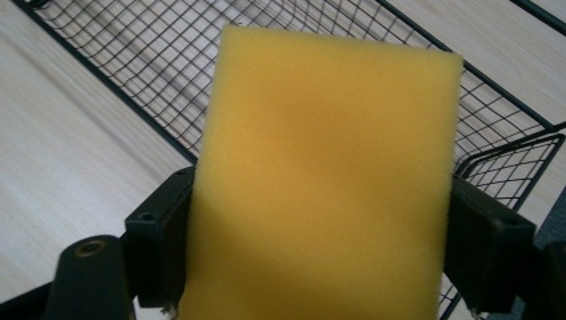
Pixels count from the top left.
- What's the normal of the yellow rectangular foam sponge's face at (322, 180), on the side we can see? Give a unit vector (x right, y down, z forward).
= [-0.04, -0.07, -1.00]
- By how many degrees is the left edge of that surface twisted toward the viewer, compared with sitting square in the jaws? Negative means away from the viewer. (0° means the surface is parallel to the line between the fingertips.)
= -3
